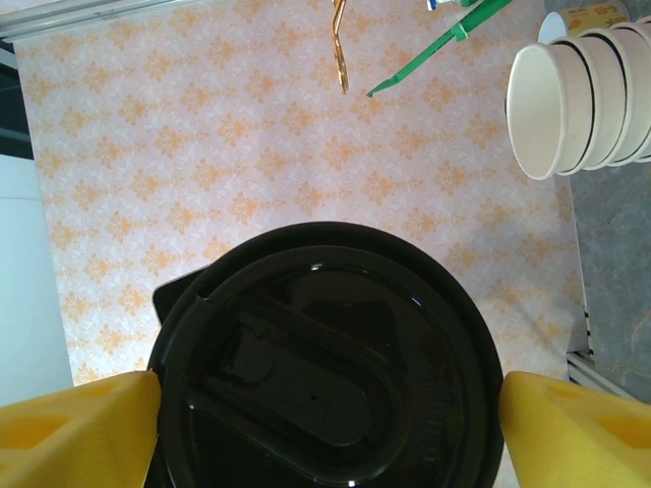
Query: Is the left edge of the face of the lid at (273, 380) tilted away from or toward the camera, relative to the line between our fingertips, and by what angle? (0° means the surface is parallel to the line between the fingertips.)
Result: 5 degrees away
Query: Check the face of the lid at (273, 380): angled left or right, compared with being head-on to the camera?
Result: left
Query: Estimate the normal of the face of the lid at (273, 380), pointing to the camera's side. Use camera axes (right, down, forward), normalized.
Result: [-0.11, -0.16, -0.98]
